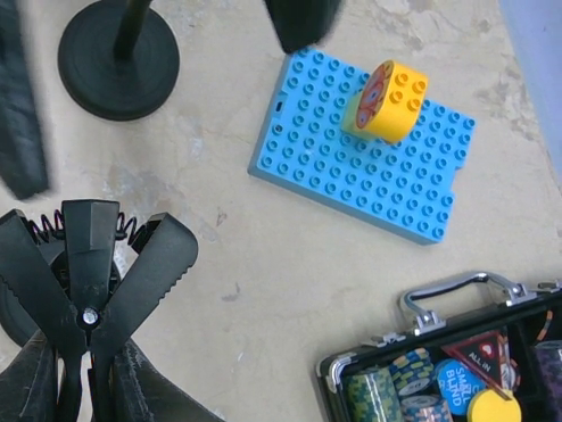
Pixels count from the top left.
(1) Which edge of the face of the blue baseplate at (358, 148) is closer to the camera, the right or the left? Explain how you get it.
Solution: Normal (right, down, forward): (0.46, -0.20, -0.87)
Result: The left edge
